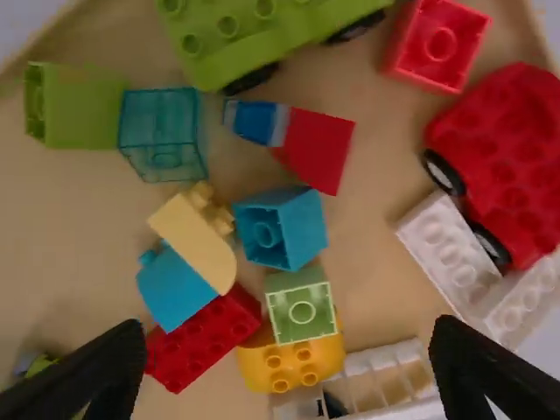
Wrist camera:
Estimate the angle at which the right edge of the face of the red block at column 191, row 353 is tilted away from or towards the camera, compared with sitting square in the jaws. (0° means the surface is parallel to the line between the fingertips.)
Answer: away by 1 degree
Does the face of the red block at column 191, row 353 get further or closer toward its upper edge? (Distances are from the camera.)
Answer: closer
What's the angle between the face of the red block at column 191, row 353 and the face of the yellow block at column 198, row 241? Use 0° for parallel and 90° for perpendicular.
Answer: 5 degrees
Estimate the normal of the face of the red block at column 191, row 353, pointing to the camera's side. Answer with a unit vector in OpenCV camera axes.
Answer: x=0.00, y=0.29, z=-0.96
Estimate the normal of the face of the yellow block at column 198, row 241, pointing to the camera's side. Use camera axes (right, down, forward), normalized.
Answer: x=0.03, y=0.22, z=-0.98
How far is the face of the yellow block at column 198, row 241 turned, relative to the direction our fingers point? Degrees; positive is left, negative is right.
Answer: -3
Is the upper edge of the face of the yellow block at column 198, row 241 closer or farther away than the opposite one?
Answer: closer
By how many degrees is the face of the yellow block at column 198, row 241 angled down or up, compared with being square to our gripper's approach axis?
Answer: up by 13 degrees
